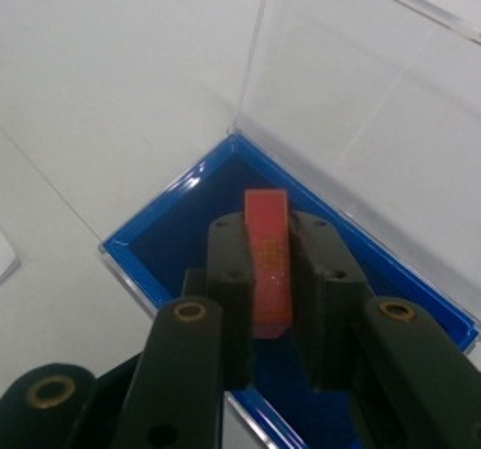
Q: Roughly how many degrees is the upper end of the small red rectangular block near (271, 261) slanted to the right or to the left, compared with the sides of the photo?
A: 5° left.
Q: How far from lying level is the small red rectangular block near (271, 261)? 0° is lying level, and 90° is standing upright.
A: 2°.
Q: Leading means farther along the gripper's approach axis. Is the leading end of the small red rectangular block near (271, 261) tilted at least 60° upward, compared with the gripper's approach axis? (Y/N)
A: N
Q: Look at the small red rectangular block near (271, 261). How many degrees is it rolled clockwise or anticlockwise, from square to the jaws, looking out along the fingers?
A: 4° anticlockwise.
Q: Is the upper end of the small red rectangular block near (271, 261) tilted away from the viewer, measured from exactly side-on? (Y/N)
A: Y
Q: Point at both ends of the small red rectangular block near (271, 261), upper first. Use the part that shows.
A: (264, 188) and (278, 337)
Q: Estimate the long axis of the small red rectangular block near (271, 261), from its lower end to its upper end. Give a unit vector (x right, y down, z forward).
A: [-0.05, -0.90, 0.44]
